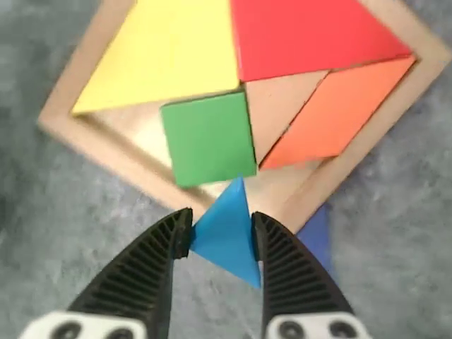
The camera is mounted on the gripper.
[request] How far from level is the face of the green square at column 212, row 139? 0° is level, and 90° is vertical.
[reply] 1°
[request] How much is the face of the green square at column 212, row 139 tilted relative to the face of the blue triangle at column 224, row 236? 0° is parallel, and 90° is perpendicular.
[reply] 18°
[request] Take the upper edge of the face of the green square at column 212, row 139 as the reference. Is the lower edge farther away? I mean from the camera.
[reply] yep
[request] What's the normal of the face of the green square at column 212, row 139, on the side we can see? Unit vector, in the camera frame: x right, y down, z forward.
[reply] [-0.01, 0.32, -0.95]
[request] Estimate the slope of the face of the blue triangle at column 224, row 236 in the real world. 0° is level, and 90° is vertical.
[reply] 19°
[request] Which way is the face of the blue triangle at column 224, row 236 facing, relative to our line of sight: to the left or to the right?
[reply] to the left
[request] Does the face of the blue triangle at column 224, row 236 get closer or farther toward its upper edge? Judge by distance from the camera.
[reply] closer
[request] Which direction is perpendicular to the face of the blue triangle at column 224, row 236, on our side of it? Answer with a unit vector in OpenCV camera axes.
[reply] [-0.21, 0.09, -0.97]
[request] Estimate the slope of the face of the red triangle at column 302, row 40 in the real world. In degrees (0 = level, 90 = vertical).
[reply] 1°
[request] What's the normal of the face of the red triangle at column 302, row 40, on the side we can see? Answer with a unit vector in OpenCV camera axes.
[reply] [0.02, 0.31, -0.95]
